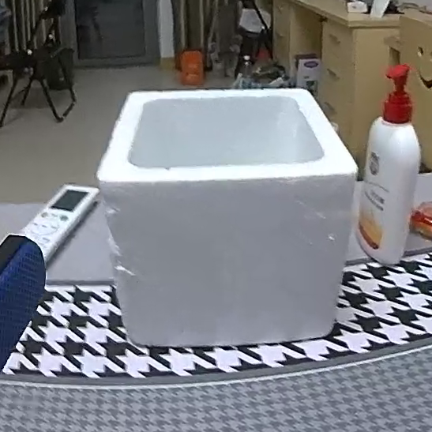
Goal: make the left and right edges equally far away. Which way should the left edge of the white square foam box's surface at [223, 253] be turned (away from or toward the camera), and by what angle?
turn it 4 deg away from the camera
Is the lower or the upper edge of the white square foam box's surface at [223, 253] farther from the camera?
lower
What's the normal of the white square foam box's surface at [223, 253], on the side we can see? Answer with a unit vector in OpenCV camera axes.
(0.03, 0.54, -0.84)
